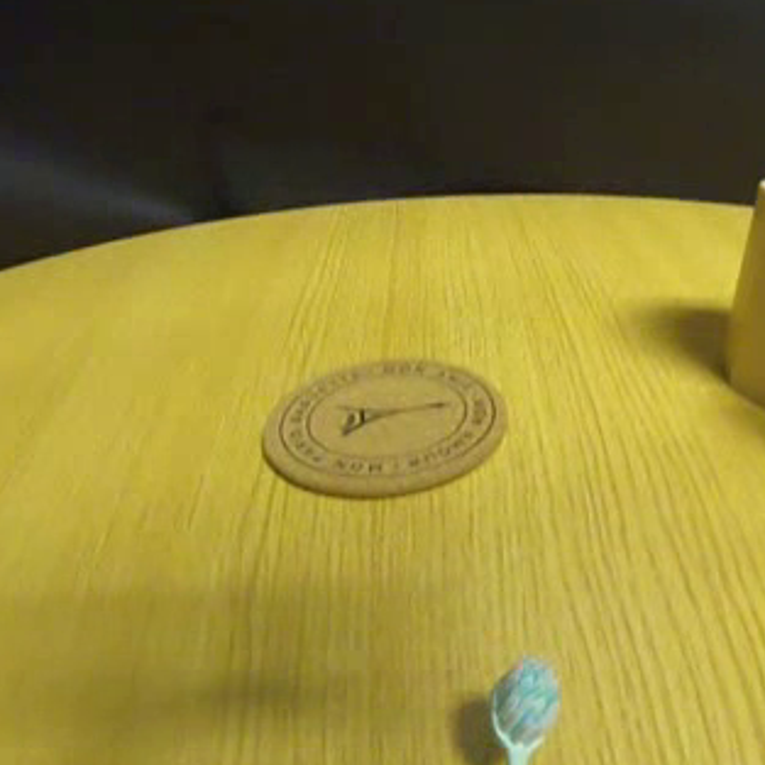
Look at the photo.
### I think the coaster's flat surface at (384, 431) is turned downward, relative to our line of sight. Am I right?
no

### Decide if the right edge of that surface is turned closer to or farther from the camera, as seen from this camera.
closer

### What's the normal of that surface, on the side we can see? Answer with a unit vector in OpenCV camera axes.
x=-0.09, y=-0.85, z=-0.53

